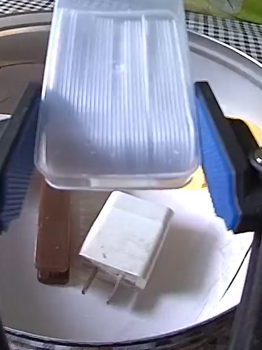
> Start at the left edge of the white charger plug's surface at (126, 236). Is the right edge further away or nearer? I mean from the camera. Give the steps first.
Normal (right, down, forward): (0.14, -0.65, -0.75)
Result: Further away.
